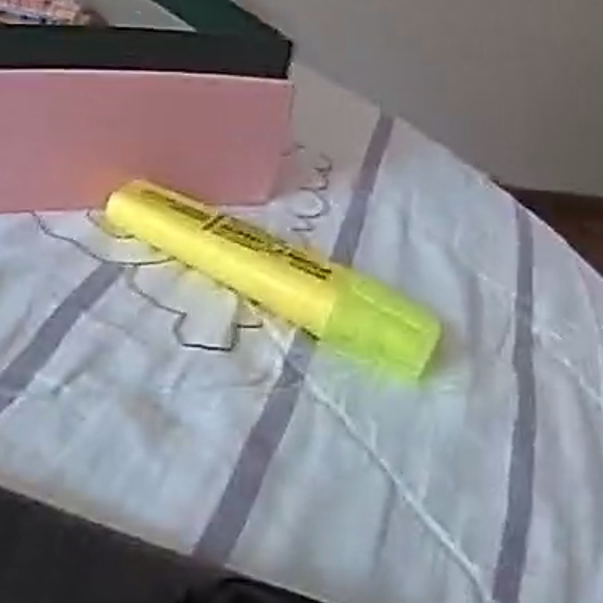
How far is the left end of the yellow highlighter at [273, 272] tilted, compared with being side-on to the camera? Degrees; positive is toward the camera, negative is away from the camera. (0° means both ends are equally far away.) -14
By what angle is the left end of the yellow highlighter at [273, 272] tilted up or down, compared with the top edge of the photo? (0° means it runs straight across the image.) 27° up
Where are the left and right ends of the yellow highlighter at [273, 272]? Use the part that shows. [110, 194] and [430, 358]
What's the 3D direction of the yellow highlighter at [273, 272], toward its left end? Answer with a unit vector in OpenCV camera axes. (-0.88, -0.43, 0.20)
